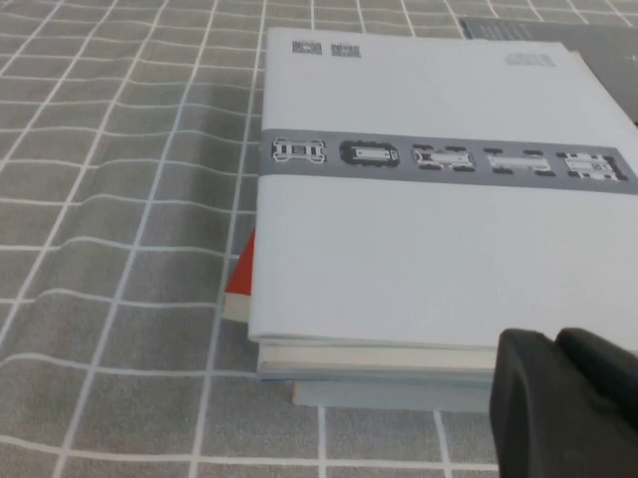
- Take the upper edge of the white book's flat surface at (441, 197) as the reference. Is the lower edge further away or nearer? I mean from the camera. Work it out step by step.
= Normal (right, down, forward): (0.08, -0.76, -0.64)
Result: Nearer.
